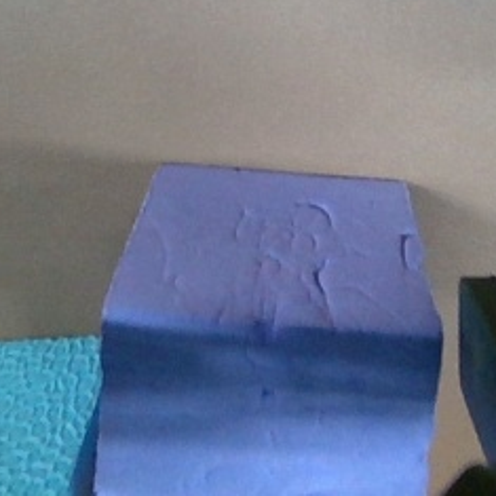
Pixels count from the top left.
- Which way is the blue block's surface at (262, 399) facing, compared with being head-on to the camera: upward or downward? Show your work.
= Normal (right, down, forward): x=-0.04, y=0.45, z=-0.89
Result: down
